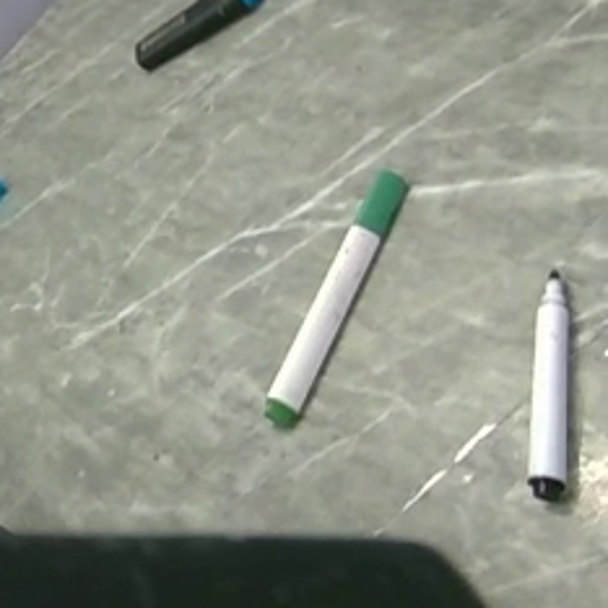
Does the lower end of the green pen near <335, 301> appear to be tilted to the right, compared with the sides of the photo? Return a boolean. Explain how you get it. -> Ends: lower <276, 424>; upper <395, 173>
Result: False
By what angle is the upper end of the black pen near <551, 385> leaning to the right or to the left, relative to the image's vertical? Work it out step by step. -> Ends: upper <555, 271>; lower <546, 500>
Result: Right by 2°
